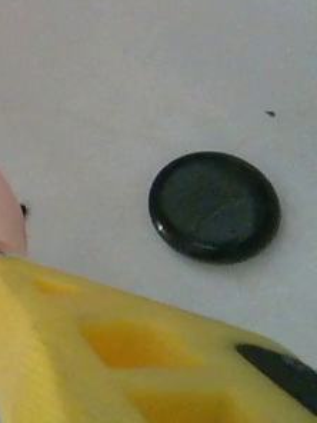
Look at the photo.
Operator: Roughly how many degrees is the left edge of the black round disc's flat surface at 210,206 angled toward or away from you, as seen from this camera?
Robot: Away from me by 8 deg.
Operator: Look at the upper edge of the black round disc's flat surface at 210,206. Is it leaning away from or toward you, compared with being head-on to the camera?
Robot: Away from me.
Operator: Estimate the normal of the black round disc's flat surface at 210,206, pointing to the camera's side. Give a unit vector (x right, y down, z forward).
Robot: [-0.20, -0.24, -0.95]
